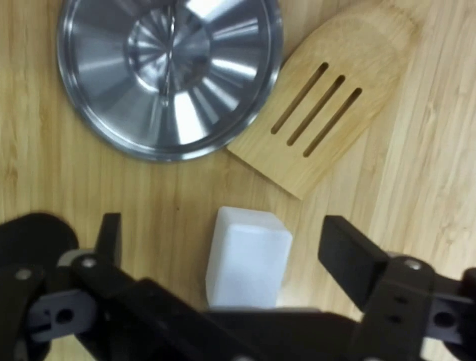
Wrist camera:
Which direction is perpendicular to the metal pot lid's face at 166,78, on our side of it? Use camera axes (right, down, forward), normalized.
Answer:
[0.17, 0.28, -0.95]
